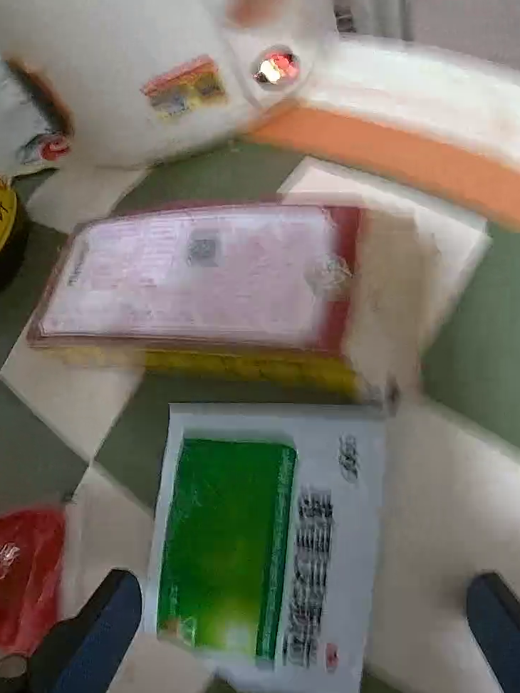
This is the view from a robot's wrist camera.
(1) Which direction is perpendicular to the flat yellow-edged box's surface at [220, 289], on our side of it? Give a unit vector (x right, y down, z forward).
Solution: (-0.28, -0.40, -0.87)
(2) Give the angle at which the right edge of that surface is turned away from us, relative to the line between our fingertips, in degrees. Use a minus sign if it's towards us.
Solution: -11
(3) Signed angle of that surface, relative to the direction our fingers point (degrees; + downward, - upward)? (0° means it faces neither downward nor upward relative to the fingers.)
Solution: -25
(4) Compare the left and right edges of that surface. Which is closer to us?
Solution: Right.
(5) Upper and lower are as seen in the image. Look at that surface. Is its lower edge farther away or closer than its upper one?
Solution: Closer.
